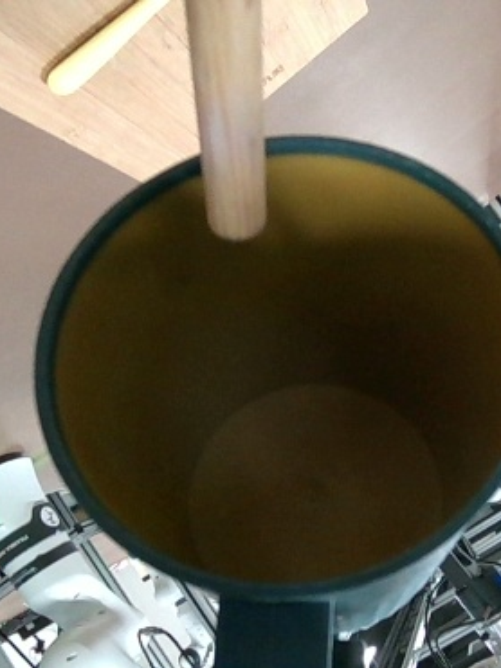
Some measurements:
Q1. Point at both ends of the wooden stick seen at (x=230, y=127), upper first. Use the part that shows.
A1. (x=219, y=0) and (x=240, y=240)

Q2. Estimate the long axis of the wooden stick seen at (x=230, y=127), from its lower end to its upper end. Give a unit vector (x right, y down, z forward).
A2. [-0.04, -0.50, -0.87]

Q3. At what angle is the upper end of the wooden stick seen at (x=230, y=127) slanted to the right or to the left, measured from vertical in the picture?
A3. Left by 5°.

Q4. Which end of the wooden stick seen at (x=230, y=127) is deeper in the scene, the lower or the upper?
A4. Lower.

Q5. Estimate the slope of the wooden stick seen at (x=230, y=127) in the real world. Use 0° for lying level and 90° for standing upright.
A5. 13°.

